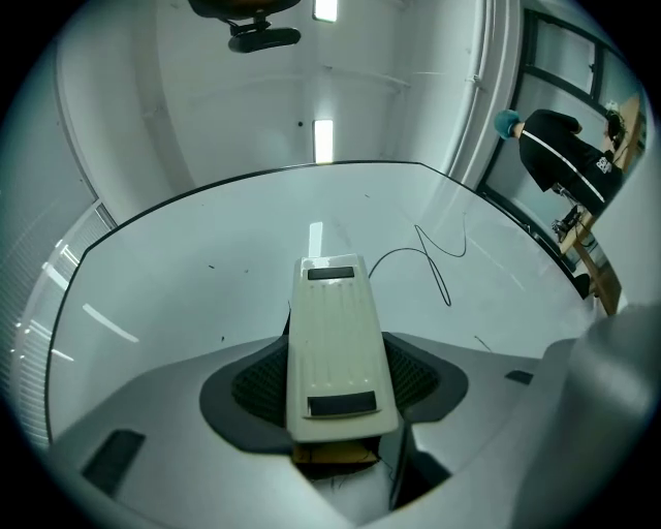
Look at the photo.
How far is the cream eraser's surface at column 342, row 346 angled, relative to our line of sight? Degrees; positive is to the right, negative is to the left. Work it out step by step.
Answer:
Normal (right, down, forward): (0.02, -0.57, -0.82)
Result: 5
